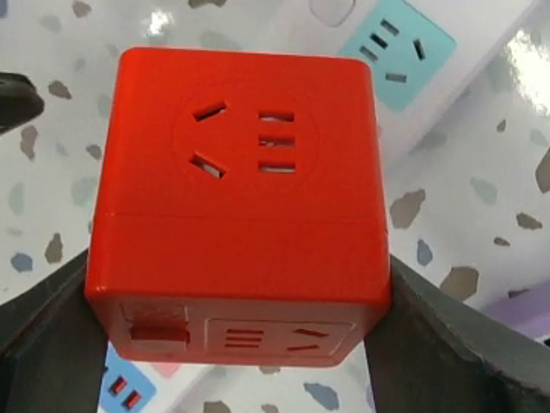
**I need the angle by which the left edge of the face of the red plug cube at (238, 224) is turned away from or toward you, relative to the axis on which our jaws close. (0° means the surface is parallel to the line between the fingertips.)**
3° toward

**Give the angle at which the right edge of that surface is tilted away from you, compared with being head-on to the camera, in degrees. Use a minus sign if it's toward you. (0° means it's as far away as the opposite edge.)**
3

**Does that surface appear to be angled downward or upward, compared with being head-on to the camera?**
up

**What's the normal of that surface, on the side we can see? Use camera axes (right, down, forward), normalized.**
(0.11, -0.41, -0.91)

